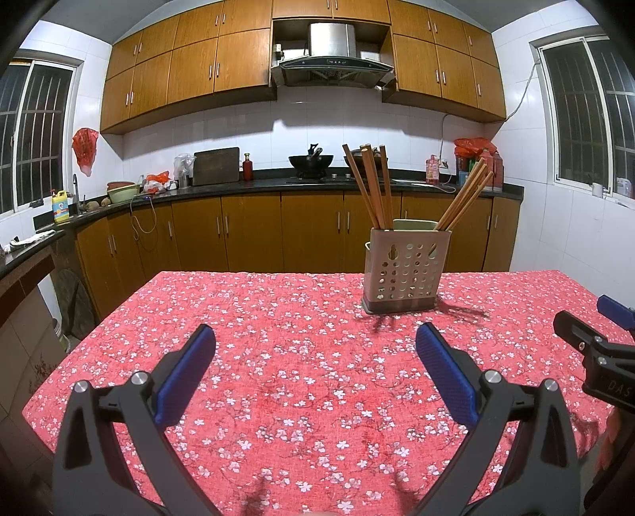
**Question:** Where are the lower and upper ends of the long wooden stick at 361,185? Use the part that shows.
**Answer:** 376,228 and 344,144

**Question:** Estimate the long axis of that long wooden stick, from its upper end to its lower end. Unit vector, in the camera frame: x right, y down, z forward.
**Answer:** (0.40, 0.79, 0.45)

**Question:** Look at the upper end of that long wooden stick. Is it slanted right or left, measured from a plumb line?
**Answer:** left

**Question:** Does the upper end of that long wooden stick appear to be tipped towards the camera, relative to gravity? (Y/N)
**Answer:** Y

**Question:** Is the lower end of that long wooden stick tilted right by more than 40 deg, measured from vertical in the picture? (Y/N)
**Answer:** N

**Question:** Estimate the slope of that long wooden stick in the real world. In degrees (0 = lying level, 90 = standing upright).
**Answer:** 65 deg

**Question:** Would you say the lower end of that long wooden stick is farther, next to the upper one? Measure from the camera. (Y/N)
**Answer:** Y

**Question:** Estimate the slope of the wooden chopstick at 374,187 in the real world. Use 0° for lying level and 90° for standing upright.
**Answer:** 63 deg

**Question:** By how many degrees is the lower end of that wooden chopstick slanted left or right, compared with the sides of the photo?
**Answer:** right by 12 deg

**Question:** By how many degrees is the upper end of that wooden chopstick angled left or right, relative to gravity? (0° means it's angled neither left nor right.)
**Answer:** left by 14 deg

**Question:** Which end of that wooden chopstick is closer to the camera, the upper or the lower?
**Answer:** the upper end

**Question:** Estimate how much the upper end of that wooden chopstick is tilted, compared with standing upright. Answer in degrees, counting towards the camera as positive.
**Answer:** 24

